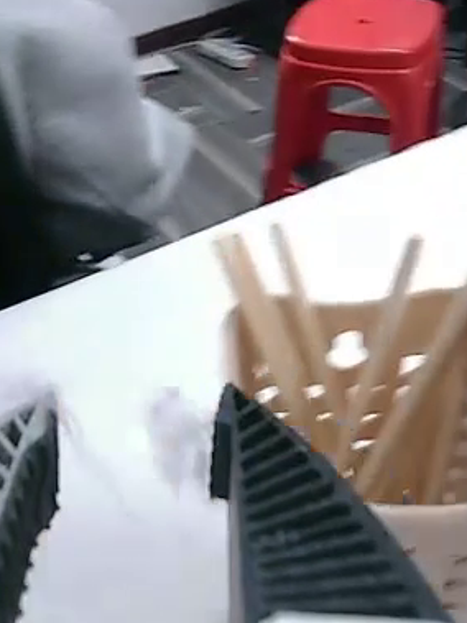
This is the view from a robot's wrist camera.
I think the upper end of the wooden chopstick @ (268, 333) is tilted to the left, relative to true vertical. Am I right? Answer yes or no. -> Yes.
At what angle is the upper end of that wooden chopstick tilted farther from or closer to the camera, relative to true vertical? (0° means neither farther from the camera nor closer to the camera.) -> Farther by 22°.
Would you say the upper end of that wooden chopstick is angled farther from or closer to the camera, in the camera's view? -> Closer.
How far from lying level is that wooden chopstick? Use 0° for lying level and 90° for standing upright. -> 62°.
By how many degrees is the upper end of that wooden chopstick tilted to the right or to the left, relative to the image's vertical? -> Left by 23°.
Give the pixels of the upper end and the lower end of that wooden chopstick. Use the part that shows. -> (226, 235) and (313, 437)
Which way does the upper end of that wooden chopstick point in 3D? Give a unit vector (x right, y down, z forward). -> (-0.36, -0.86, -0.35)
